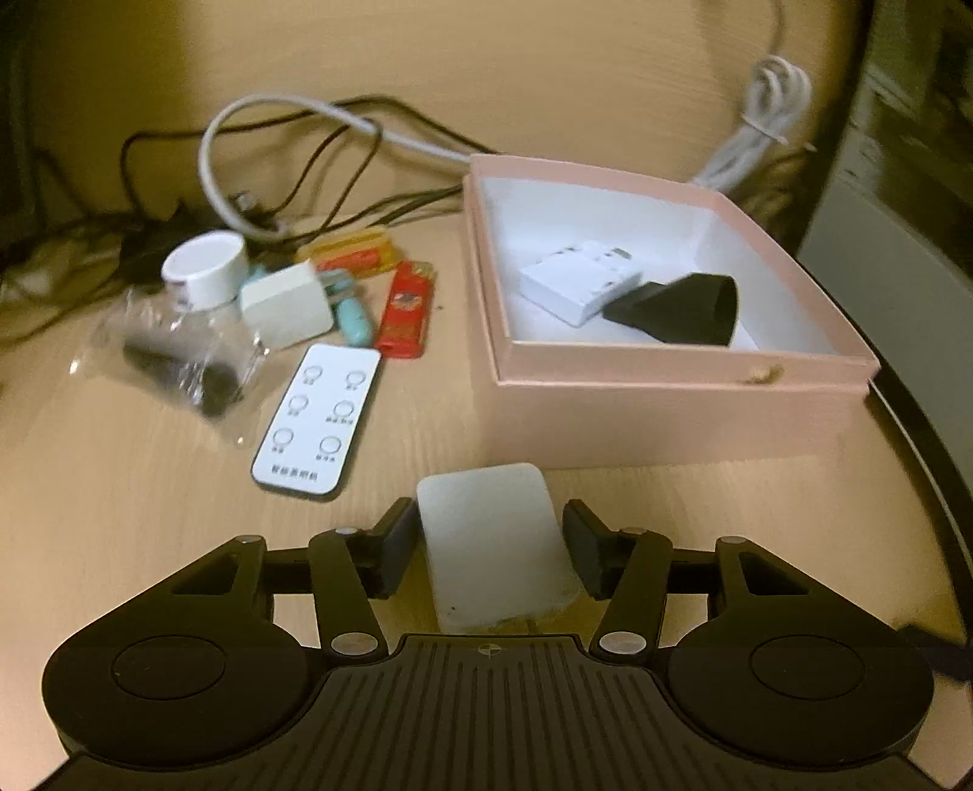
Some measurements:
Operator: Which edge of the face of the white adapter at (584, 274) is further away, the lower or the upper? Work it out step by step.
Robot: Normal (right, down, forward): (0.11, -0.66, -0.74)
Result: Upper.
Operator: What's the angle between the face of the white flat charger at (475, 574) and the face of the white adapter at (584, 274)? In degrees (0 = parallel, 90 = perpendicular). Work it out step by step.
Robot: Normal (right, down, forward): (0.01, -0.43, -0.90)
Other normal: (0.11, -0.66, -0.74)
Result: 17°.
